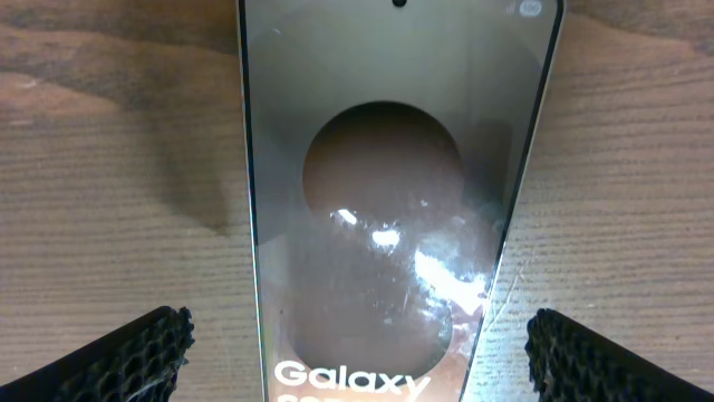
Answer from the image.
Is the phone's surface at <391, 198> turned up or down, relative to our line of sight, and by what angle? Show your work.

Normal (right, down, forward): [-0.04, 0.40, -0.91]
Result: 23 deg down

